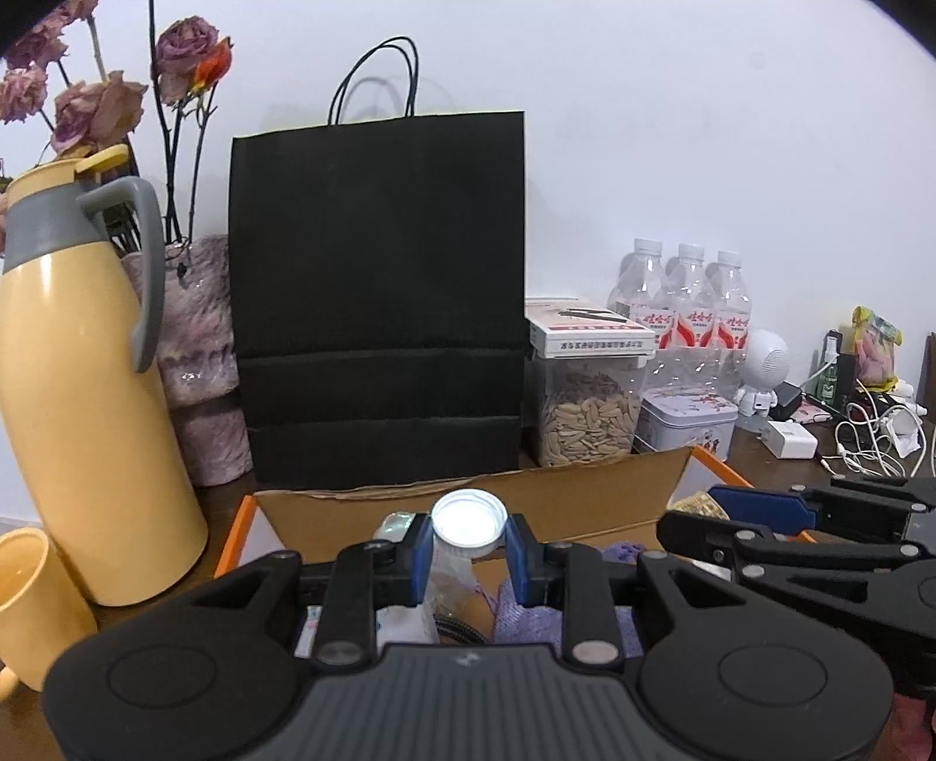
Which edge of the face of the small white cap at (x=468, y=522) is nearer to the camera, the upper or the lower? lower
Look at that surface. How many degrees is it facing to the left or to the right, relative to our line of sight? left by 7°
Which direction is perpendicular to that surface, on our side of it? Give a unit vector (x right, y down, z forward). x=-0.10, y=-0.79, z=-0.60
